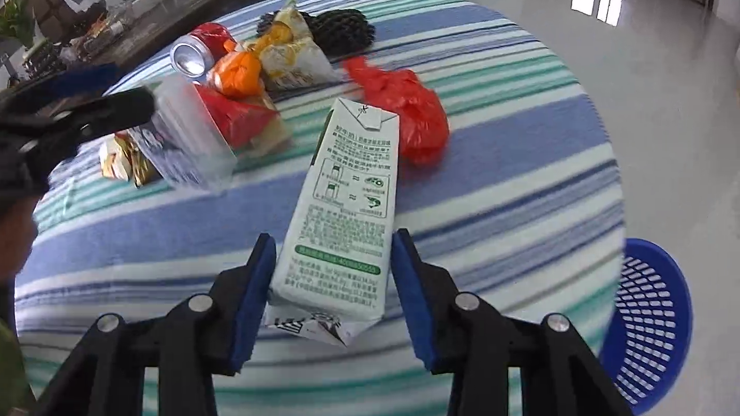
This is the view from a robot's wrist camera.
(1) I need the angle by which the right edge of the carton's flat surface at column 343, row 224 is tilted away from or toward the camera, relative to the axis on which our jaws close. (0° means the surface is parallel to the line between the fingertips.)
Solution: 11° away.
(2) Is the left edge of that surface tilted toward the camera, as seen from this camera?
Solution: Yes.
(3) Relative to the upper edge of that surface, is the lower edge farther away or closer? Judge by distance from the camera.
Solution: Closer.
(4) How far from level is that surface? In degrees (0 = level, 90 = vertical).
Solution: 24°.
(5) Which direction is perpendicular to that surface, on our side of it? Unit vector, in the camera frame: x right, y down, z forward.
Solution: x=0.29, y=-0.55, z=-0.78
